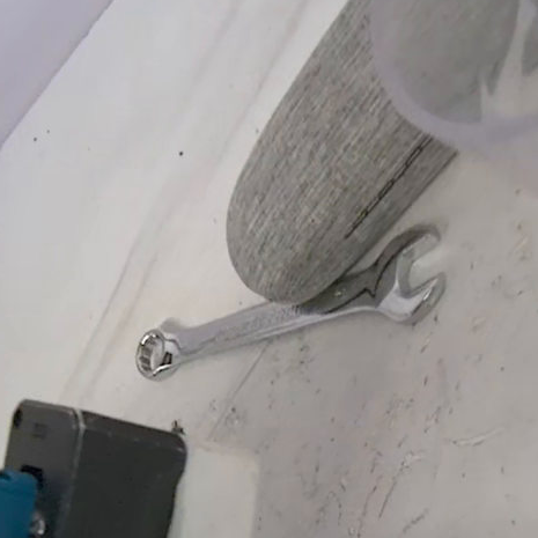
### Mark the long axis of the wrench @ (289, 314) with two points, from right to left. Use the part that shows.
(445, 270) and (134, 359)

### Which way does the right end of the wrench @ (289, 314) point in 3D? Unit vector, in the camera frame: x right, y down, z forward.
x=0.66, y=-0.22, z=-0.72

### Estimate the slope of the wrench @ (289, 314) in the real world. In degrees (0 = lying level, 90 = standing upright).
0 deg.

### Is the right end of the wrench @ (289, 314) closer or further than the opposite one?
Closer.

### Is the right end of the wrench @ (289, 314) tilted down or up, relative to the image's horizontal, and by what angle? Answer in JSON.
{"direction": "up", "degrees": 16}

